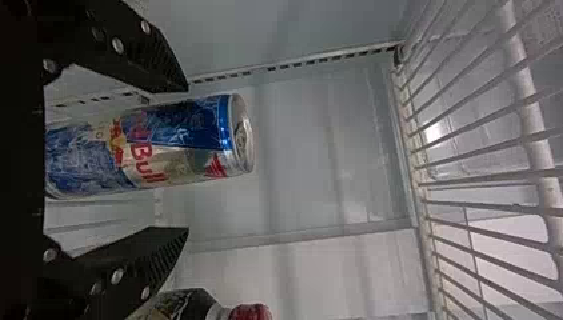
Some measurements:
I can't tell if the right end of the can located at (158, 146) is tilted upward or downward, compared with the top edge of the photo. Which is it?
Up
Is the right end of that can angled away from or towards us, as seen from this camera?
Towards
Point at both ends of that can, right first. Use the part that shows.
(251, 130) and (38, 168)
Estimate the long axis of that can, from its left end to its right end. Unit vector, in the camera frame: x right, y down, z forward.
[0.98, -0.16, -0.11]
